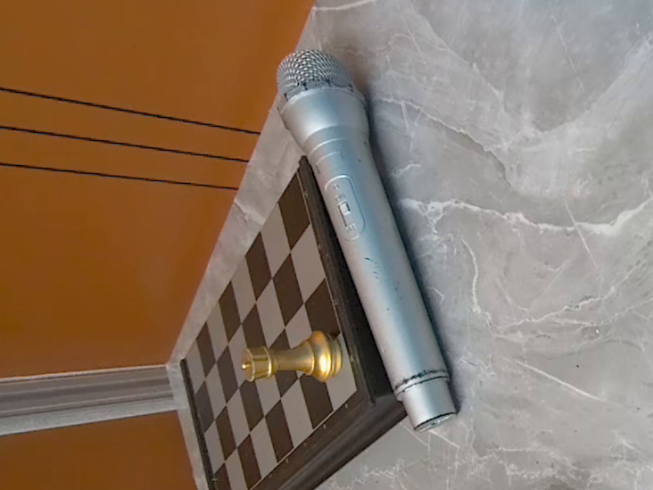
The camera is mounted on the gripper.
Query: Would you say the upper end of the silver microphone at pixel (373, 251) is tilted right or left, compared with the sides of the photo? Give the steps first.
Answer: Ends: upper (297, 50); lower (438, 422)
Result: Left.
